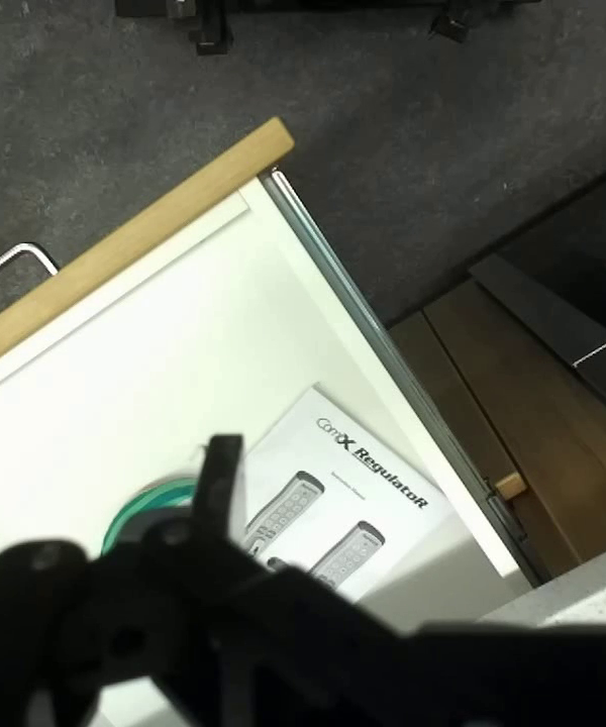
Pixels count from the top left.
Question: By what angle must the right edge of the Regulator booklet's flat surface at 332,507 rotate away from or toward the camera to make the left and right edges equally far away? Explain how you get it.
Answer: Normal (right, down, forward): x=-0.04, y=0.32, z=-0.95
Result: 0 degrees.

